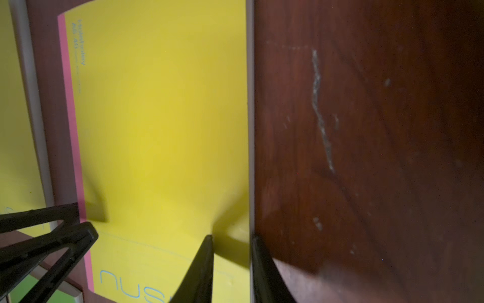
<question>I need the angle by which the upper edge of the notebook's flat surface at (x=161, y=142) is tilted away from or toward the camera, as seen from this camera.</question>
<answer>8° toward the camera.</answer>
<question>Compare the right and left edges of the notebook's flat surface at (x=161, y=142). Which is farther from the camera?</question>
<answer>The left edge.</answer>
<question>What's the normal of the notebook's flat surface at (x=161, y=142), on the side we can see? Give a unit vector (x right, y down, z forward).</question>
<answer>[-0.31, 0.14, -0.94]</answer>
